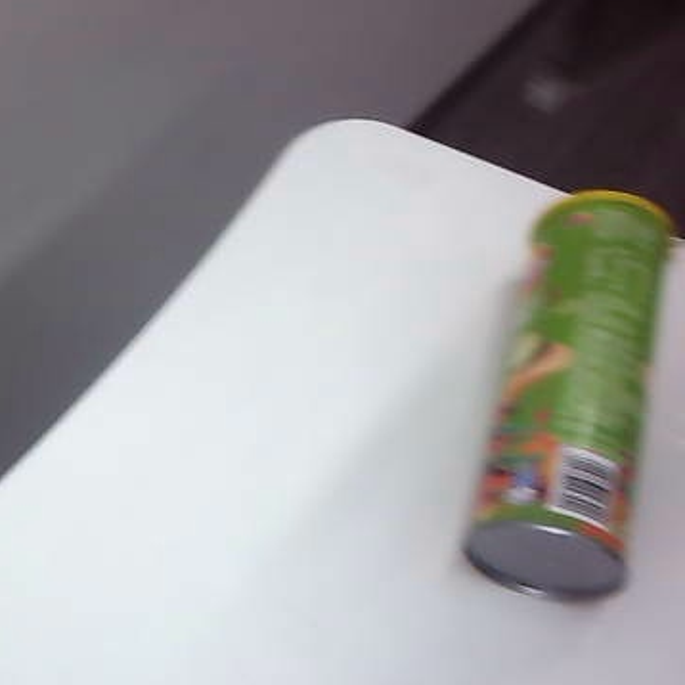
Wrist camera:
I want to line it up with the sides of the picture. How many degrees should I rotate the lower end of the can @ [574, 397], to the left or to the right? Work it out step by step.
Ends: lower [543, 595]; upper [605, 191]
Result: Turn it right by 9 degrees.
